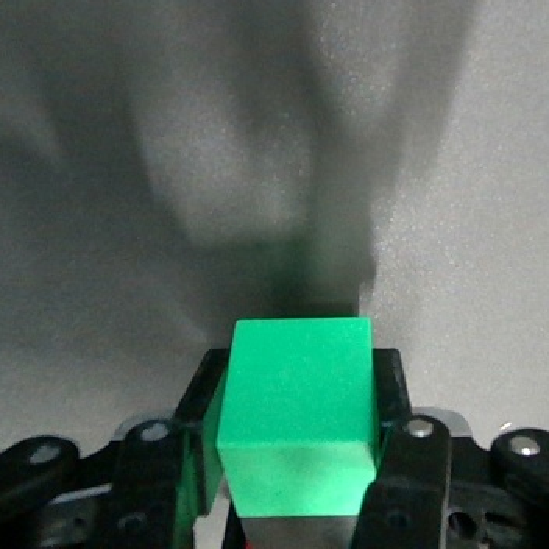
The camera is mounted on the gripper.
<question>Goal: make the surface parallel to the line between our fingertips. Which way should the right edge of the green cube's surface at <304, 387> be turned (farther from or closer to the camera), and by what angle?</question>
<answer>Turn it closer to the camera by 1 degree.</answer>
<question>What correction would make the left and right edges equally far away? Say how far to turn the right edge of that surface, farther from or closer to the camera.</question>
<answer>Turn it farther from the camera by 3 degrees.</answer>
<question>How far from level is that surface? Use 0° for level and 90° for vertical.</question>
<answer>90 degrees.</answer>
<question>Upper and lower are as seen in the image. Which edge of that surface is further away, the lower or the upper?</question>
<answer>Upper.</answer>
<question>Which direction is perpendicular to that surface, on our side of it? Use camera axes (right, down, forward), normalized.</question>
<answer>[-0.07, -0.71, -0.70]</answer>
